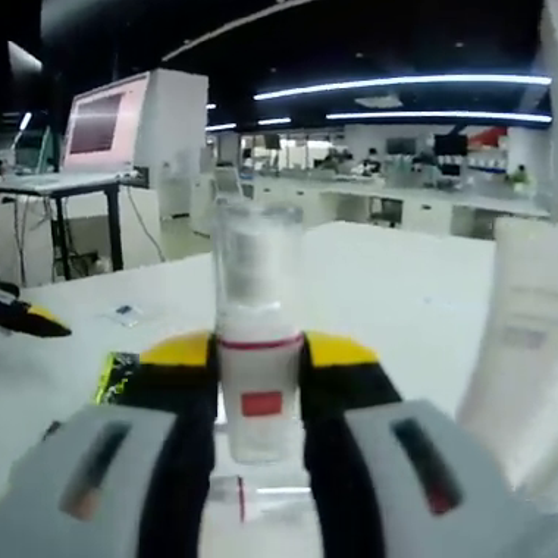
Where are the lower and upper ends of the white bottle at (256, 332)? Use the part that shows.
(262, 462) and (251, 199)

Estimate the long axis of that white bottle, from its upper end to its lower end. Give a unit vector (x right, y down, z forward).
x=0.02, y=0.92, z=0.38

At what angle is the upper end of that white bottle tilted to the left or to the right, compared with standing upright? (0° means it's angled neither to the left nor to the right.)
3 degrees left

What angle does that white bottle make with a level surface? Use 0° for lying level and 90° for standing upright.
87 degrees

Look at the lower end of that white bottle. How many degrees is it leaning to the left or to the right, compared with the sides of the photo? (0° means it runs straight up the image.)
2 degrees right

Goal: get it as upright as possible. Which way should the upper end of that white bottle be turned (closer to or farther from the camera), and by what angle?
turn it 1 degree farther from the camera

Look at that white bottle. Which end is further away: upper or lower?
lower

